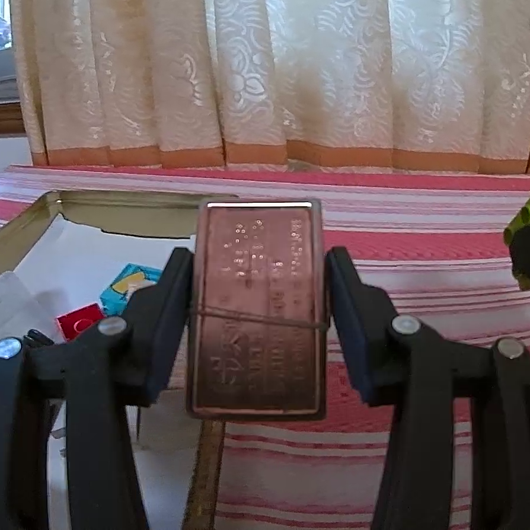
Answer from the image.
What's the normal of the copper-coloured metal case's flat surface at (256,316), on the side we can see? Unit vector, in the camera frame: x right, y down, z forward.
(0.00, -0.29, -0.96)
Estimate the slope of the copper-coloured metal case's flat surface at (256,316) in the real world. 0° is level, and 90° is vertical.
38 deg
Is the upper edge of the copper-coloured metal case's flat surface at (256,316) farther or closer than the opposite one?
Farther
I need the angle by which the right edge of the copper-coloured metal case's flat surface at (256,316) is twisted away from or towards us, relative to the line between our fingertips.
Towards us by 1 deg
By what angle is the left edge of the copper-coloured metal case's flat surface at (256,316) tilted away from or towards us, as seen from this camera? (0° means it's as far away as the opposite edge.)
Away from us by 1 deg
